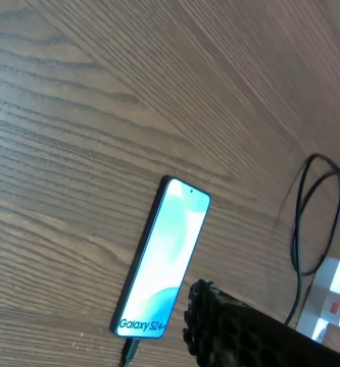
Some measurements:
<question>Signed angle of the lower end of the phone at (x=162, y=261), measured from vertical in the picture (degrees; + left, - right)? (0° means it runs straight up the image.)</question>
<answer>18</answer>
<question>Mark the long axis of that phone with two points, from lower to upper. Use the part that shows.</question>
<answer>(x=134, y=344) and (x=188, y=181)</answer>
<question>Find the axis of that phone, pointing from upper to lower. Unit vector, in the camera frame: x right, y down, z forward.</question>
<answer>(-0.29, 0.95, -0.08)</answer>
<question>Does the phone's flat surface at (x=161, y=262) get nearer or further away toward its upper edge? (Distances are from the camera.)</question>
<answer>Nearer</answer>
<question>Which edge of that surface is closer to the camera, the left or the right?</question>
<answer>Left</answer>
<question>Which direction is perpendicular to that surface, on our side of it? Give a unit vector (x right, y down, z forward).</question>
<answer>(0.77, 0.18, -0.61)</answer>
